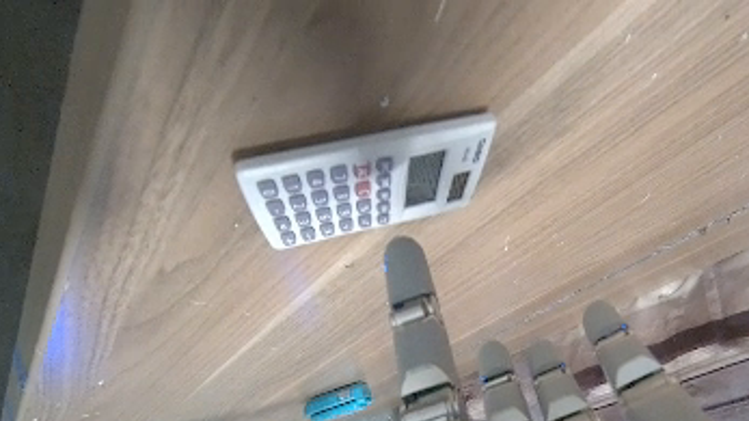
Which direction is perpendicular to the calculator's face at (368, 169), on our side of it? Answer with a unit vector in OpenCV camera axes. (0.25, 0.86, -0.44)
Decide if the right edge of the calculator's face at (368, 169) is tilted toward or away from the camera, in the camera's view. away
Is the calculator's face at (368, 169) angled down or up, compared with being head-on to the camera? down
